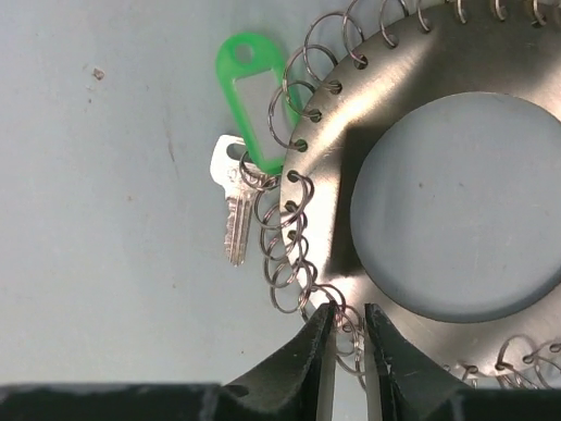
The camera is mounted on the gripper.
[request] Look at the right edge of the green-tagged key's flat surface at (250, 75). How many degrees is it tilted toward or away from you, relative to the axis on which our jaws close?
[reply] 0 deg
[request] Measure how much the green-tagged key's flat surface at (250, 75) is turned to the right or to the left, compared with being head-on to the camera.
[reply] Left by 13 deg
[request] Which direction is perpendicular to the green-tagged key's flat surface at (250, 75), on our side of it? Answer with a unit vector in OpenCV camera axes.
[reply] [-0.16, 0.36, -0.92]
